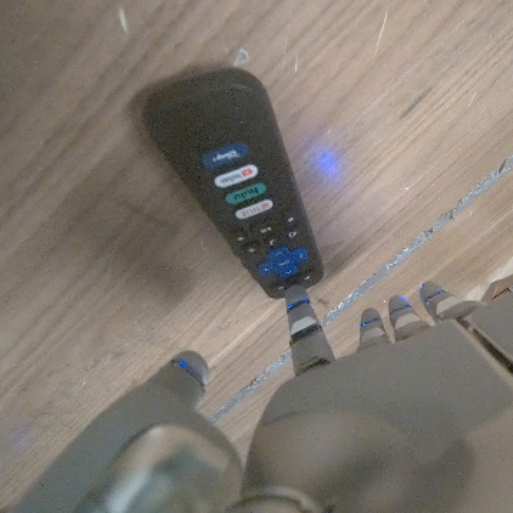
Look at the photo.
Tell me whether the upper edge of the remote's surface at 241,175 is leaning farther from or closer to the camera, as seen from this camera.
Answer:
Closer.
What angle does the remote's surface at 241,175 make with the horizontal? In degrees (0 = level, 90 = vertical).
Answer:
4 degrees.
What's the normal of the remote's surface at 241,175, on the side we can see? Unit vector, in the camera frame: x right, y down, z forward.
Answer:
(0.28, 0.71, -0.64)
